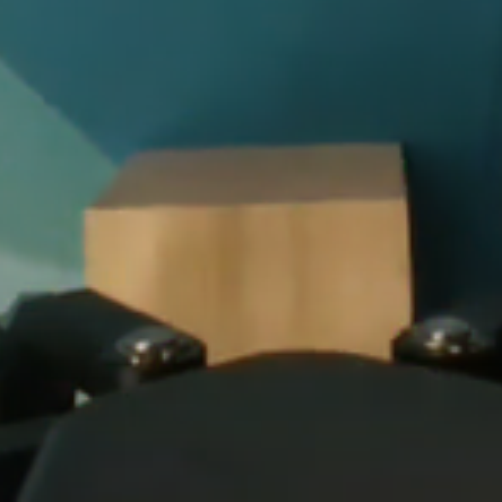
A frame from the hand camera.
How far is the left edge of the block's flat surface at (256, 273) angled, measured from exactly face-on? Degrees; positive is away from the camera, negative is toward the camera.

4

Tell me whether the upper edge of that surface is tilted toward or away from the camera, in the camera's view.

Toward.

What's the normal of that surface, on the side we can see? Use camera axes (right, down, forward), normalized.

(-0.07, 0.22, -0.97)

